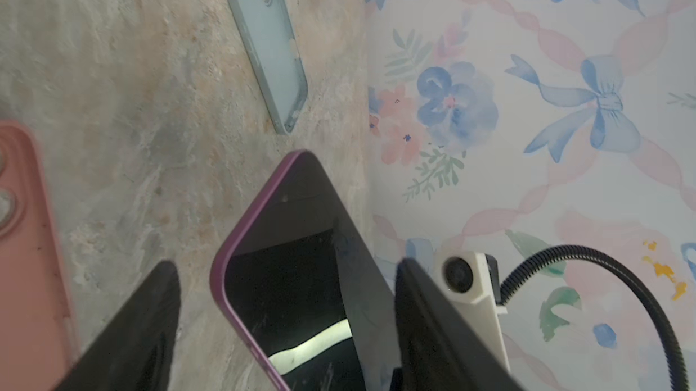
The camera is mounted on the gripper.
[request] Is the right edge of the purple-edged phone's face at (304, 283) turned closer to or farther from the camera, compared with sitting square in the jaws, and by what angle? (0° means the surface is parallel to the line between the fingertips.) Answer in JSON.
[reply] {"direction": "farther", "degrees": 43}
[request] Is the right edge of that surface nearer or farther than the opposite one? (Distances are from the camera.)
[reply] farther
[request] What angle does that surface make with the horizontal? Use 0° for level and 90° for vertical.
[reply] 21 deg
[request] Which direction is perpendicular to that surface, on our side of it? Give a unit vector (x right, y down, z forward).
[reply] [0.79, 0.04, -0.61]
